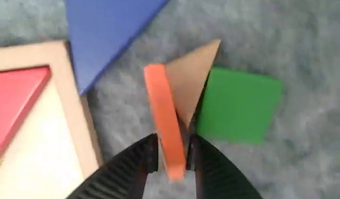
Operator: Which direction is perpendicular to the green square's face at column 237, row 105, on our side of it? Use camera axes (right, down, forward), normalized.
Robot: (-0.03, 0.27, -0.96)
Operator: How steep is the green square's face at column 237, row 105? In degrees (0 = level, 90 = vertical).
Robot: 2°
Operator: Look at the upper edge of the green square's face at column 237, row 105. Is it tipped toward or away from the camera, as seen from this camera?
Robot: Toward
